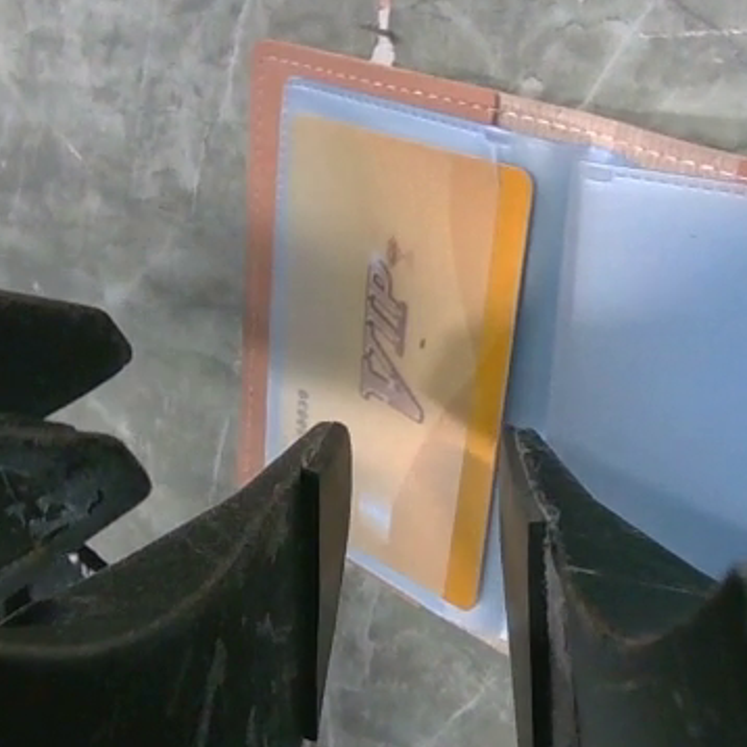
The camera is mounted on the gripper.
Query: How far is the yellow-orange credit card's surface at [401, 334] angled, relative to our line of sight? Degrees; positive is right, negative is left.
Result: -43
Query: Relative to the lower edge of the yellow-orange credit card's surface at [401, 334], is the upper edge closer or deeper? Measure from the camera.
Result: Closer
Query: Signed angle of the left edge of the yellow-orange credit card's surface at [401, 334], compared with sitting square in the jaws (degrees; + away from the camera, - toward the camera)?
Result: 38
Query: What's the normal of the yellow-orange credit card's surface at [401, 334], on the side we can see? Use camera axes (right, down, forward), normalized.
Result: [-0.69, 0.26, -0.68]
